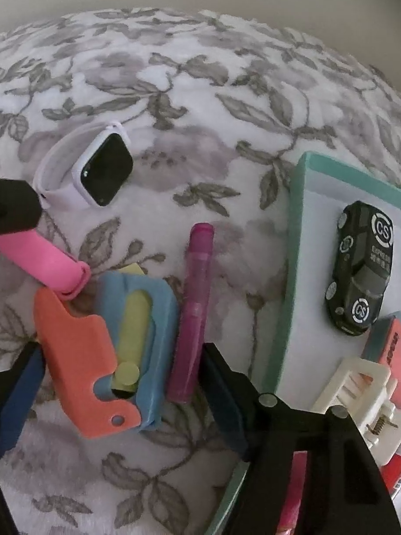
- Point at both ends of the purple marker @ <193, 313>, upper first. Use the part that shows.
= <202, 222> and <179, 402>
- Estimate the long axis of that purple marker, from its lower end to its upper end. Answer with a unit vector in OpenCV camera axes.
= (0.09, -0.92, 0.38)
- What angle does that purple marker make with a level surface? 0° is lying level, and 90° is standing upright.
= 5 degrees
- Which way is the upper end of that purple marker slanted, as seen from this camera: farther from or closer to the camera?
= farther
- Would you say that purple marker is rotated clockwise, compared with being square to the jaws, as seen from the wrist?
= yes
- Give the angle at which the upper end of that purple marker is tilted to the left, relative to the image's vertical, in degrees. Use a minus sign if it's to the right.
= -7
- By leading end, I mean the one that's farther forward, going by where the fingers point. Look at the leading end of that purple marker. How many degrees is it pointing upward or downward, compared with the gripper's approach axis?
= up by 57 degrees
